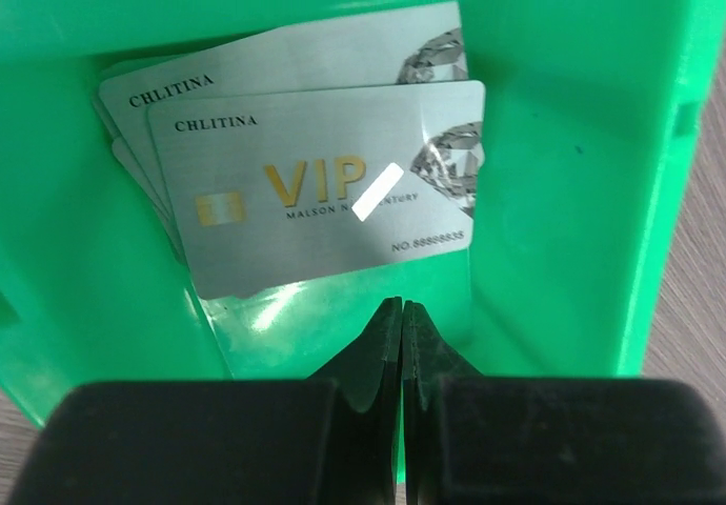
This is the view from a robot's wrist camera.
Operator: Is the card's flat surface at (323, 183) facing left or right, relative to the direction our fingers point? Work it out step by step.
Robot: Normal (right, down, forward): [0.28, 0.44, -0.85]
Fingers: [0.06, -0.76, 0.64]
Result: Right
